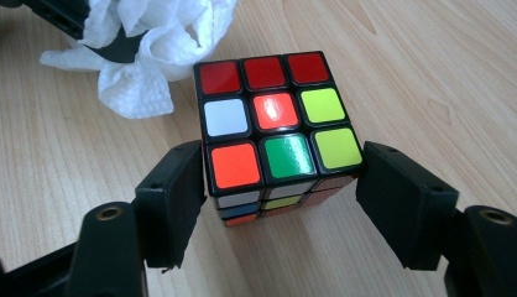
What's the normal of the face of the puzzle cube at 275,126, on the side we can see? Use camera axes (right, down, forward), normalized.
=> x=0.12, y=-0.37, z=-0.92
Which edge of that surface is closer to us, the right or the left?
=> left
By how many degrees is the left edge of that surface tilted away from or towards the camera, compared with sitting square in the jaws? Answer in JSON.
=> {"direction": "towards", "degrees": 6}
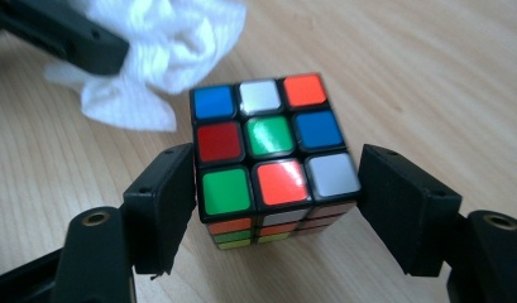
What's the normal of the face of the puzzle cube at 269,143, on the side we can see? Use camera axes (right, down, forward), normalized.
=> x=0.03, y=-0.43, z=-0.90
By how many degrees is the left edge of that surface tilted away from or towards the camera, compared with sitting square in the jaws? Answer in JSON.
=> {"direction": "away", "degrees": 1}
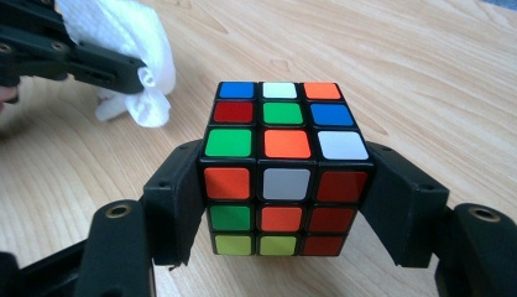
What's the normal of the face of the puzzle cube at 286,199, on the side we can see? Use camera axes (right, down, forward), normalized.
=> x=-0.02, y=0.60, z=-0.80
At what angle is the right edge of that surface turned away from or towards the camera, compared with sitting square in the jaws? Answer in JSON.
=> {"direction": "towards", "degrees": 2}
